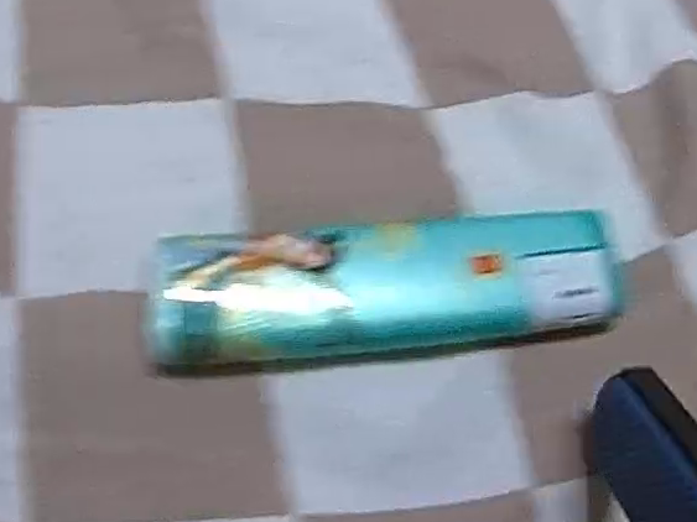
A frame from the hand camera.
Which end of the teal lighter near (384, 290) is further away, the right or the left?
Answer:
right
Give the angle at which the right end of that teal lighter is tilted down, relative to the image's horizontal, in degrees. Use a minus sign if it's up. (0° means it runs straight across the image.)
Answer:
-5
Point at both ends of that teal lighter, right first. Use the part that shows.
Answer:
(620, 264) and (146, 307)
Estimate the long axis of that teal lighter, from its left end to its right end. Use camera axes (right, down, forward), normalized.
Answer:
(0.98, -0.07, 0.21)
